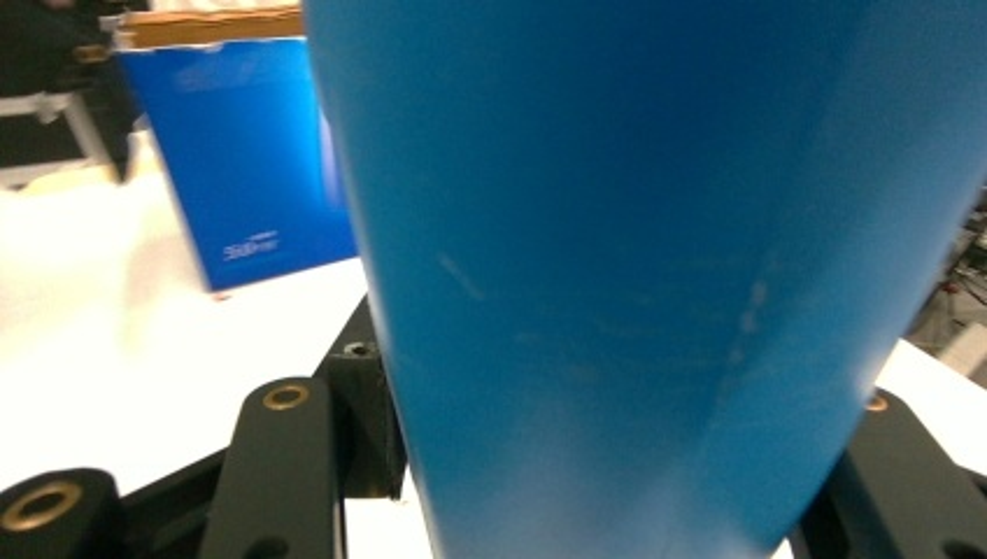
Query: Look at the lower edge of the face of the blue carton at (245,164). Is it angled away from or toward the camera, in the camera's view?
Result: Away.
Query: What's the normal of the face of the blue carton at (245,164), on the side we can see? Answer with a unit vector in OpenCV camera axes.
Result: [0.45, 0.57, -0.68]
